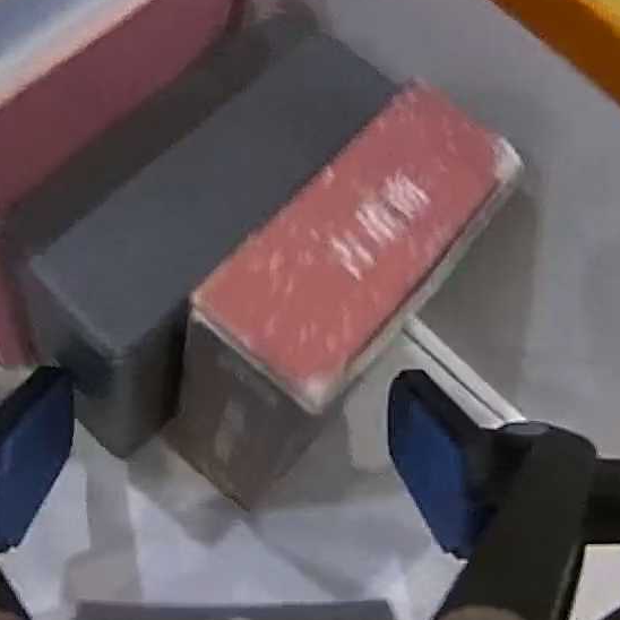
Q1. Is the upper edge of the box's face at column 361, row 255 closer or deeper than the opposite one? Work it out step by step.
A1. Normal (right, down, forward): (0.19, -0.32, -0.93)
Result: Deeper

